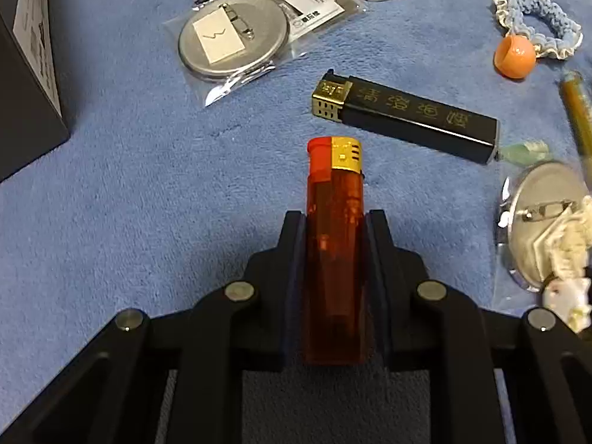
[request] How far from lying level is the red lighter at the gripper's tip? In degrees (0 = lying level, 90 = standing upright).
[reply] 4°
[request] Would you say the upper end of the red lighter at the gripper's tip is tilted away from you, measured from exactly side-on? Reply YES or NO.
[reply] YES
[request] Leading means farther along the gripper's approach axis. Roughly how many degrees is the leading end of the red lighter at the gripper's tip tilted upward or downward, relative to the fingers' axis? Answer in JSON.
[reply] {"direction": "up", "degrees": 42}
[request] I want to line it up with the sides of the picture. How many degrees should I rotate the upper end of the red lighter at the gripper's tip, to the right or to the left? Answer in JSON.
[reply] {"turn": "left", "degrees": 1}
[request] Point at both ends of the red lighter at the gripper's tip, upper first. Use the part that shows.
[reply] (337,137) and (333,364)
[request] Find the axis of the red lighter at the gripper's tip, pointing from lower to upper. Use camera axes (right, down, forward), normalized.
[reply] x=0.06, y=-0.95, z=0.30
